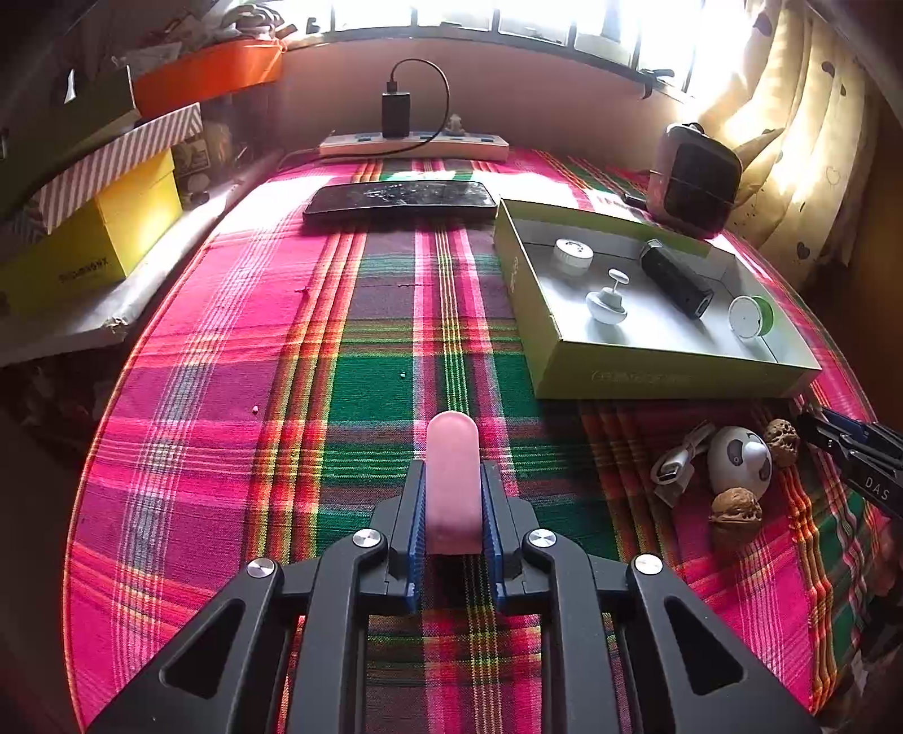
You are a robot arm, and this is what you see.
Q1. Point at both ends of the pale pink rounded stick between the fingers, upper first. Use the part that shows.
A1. [452, 411] and [453, 555]

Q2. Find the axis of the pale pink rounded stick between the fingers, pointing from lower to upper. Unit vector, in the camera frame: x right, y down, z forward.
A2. (0.00, -0.88, 0.48)

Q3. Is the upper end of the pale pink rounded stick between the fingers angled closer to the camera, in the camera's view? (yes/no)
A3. no

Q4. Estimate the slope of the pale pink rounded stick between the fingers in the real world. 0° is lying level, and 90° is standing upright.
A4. 12 degrees

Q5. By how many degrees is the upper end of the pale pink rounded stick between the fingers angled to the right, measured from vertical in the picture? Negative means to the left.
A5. 0

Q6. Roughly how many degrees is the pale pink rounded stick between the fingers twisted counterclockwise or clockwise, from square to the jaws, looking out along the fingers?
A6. 0 degrees

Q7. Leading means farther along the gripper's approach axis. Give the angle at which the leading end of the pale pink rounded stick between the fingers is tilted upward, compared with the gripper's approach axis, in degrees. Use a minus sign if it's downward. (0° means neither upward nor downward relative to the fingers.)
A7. 49

